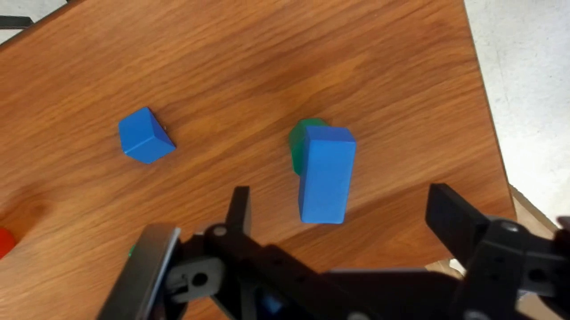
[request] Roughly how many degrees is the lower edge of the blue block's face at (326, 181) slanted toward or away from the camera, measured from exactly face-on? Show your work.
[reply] Normal (right, down, forward): [-0.02, 0.40, -0.92]
Result: 28 degrees away
